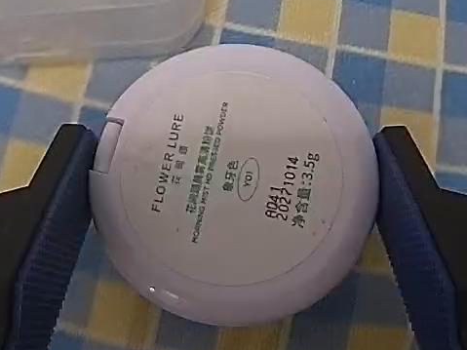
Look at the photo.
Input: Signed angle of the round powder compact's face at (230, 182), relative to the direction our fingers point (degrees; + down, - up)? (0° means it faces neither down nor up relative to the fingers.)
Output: -42
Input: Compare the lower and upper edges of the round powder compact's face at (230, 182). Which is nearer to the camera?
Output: lower
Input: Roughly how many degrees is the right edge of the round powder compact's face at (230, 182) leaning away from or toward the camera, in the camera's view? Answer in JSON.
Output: {"direction": "away", "degrees": 1}
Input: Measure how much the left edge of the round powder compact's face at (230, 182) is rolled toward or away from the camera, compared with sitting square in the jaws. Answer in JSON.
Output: {"direction": "none", "degrees": 0}
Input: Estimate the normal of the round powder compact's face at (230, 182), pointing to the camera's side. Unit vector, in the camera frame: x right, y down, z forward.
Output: x=0.02, y=-0.15, z=-0.99
